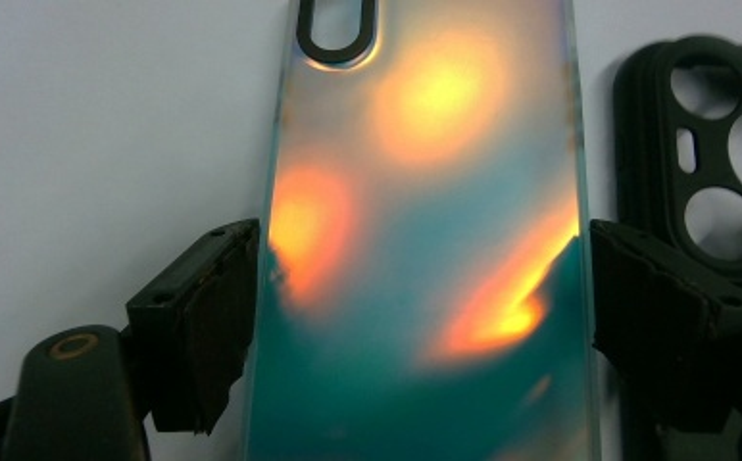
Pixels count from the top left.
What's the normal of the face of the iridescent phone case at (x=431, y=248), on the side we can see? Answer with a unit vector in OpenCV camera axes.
(-0.08, -0.19, -0.98)

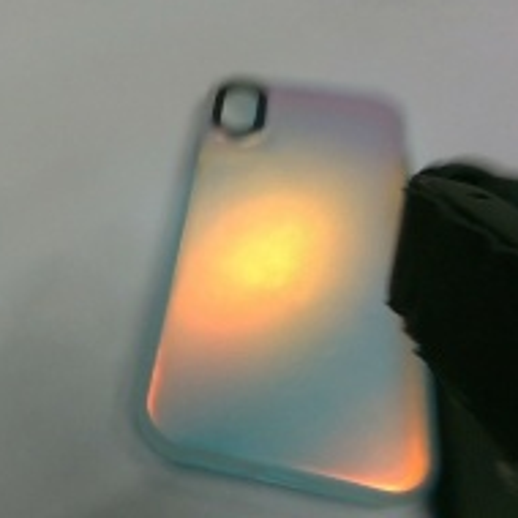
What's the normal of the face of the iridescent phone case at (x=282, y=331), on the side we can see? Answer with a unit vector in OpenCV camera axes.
(0.13, -0.54, -0.83)

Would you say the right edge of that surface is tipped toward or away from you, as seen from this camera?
Away.

